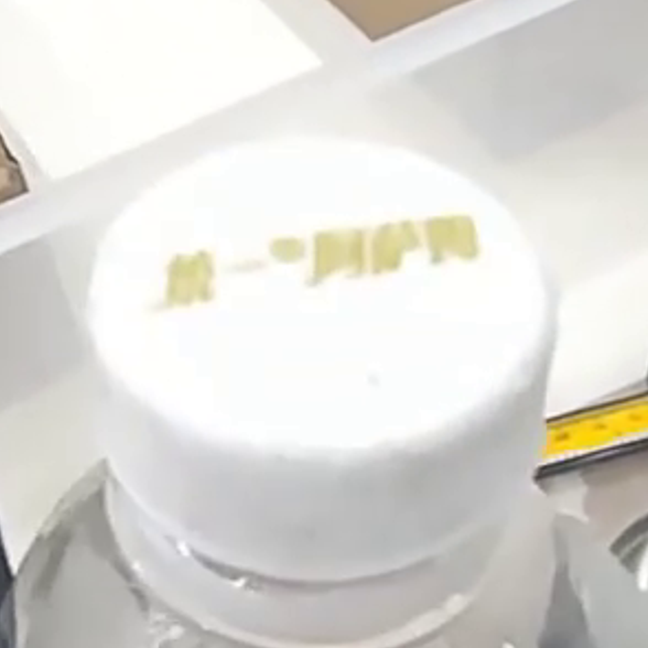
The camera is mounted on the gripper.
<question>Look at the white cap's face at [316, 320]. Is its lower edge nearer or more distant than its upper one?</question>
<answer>nearer</answer>
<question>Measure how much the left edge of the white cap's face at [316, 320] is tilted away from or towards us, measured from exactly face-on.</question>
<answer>away from us by 1 degree</answer>
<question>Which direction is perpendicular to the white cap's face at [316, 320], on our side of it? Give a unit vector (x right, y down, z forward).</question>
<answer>[0.00, -0.69, -0.72]</answer>
